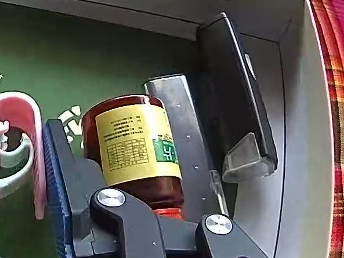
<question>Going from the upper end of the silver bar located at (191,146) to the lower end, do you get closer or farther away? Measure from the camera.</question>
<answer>Closer</answer>
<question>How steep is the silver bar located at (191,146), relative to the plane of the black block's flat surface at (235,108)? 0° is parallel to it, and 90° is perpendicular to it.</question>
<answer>4 degrees</answer>
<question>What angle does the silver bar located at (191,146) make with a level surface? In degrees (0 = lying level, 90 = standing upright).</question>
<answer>1 degree</answer>
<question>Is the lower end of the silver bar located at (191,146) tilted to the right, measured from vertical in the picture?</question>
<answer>Yes</answer>
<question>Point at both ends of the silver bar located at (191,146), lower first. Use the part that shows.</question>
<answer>(209,221) and (169,73)</answer>
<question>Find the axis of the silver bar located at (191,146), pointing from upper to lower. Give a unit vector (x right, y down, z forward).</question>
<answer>(0.27, 0.89, -0.36)</answer>
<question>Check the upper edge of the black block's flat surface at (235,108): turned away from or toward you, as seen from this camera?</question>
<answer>Away from me</answer>
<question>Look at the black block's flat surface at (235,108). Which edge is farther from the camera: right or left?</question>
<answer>The left edge</answer>
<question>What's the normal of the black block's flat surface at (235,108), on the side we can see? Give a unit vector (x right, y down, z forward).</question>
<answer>(-0.59, -0.22, -0.78)</answer>
